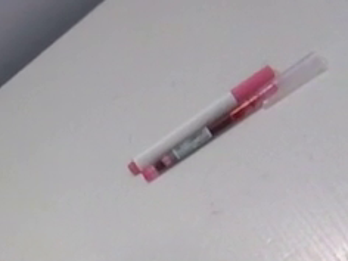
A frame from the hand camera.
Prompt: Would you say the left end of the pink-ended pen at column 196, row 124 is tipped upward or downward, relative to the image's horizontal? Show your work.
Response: Ends: left column 129, row 170; right column 274, row 70
Result: down

